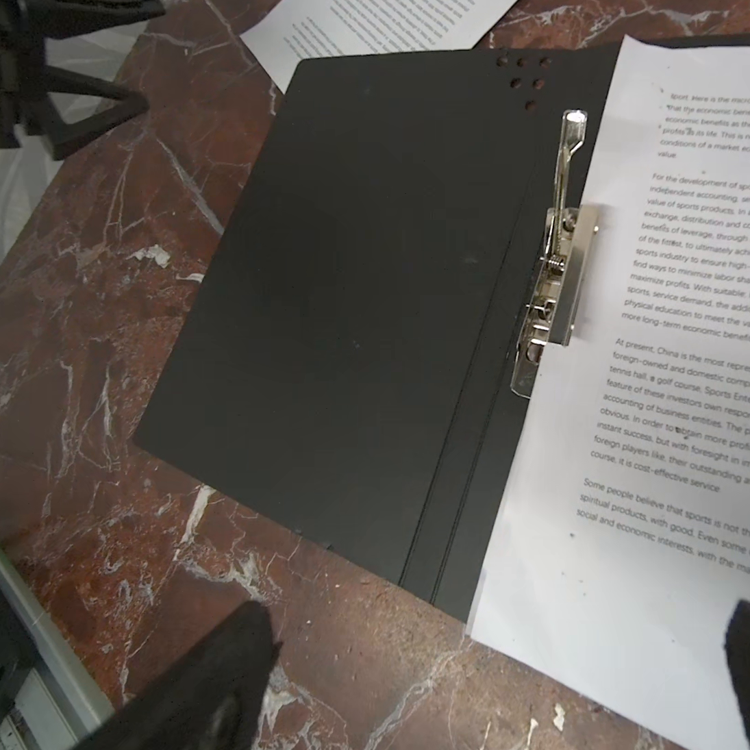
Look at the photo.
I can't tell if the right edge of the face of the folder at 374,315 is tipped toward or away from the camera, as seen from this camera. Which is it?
Toward.

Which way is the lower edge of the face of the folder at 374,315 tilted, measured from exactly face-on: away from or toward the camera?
Toward.

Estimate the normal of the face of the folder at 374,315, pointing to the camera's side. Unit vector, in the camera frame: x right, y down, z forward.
[-0.55, -0.26, -0.80]

